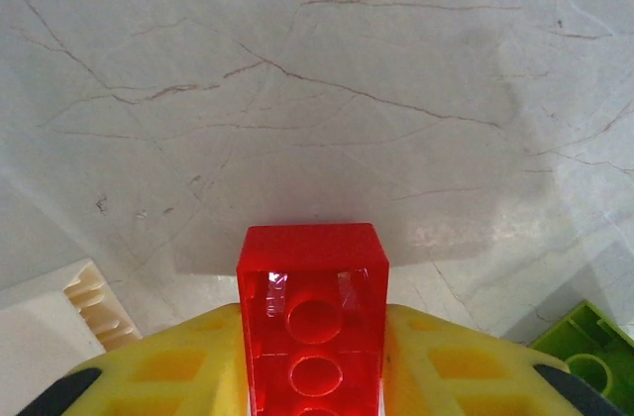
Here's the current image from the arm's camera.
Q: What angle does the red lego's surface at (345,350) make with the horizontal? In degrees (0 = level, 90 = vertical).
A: 7 degrees.
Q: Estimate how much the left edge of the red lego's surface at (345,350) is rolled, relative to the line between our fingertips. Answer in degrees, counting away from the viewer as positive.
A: -1
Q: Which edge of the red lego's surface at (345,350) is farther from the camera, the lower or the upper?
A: Lower.
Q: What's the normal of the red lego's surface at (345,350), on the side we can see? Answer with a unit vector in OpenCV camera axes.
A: (0.03, 0.28, -0.96)
